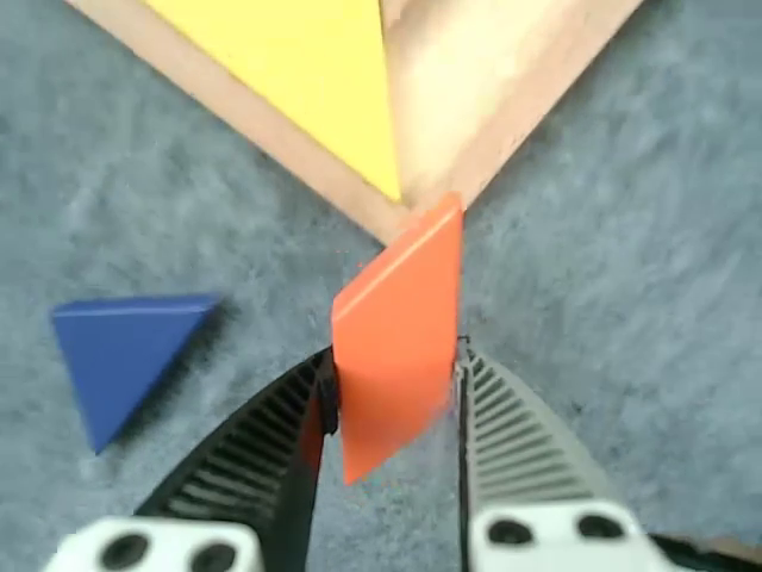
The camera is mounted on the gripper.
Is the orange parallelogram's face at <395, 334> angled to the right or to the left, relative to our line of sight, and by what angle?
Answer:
Right by 2°
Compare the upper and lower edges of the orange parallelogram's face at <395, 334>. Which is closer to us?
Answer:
Upper
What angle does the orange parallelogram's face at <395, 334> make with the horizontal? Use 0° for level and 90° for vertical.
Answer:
9°
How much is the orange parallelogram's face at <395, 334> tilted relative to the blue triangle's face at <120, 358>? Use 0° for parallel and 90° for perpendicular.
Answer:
8°
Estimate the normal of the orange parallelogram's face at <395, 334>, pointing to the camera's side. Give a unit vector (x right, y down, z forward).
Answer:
x=0.00, y=0.49, z=-0.87
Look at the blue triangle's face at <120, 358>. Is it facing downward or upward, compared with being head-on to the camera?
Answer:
Down
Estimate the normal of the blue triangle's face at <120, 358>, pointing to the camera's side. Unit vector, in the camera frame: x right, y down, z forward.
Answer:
x=-0.05, y=0.37, z=-0.93
